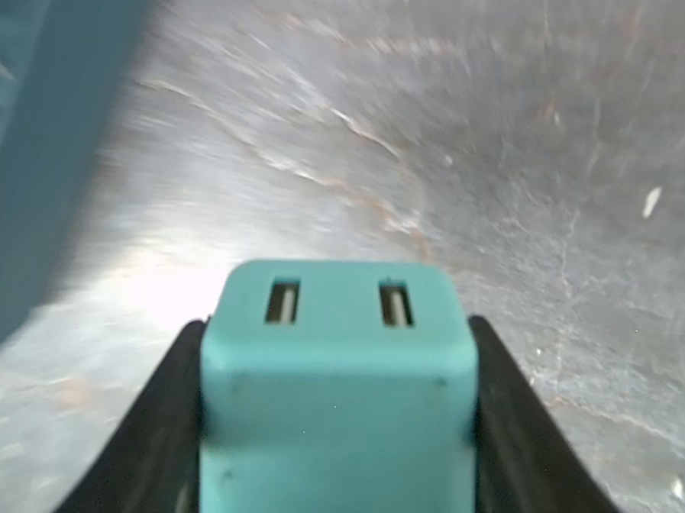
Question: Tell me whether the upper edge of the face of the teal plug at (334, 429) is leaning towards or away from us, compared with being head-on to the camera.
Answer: Towards.

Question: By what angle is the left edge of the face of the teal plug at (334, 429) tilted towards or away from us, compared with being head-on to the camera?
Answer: Away by 2 degrees.

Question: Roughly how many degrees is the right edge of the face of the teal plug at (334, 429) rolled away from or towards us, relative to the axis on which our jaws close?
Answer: Towards by 1 degree.

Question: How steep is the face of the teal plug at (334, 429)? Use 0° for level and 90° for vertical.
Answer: 9 degrees.

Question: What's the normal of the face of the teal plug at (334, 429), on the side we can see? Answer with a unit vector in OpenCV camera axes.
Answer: x=-0.01, y=0.49, z=-0.87

